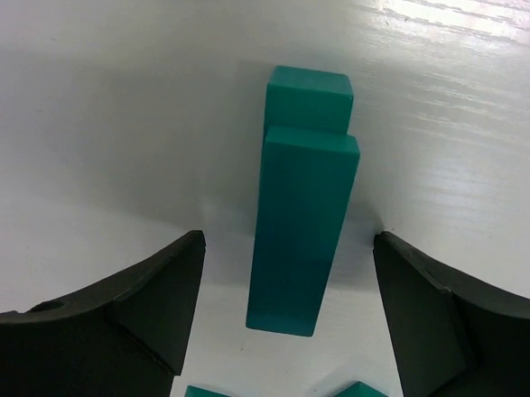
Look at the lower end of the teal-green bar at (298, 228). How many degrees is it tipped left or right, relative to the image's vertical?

10 deg left.

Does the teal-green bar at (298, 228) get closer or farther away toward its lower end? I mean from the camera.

Farther away.

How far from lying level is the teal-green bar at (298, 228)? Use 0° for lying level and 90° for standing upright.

2 deg.

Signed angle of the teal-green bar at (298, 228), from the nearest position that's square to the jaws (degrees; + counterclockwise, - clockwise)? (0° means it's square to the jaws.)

-8

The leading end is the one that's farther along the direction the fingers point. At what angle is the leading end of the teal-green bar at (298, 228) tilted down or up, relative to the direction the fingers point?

73 deg up.

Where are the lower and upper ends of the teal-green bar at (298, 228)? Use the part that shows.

(279, 333) and (316, 130)

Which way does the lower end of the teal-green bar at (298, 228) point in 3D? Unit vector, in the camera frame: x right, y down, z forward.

x=-0.09, y=0.82, z=0.56

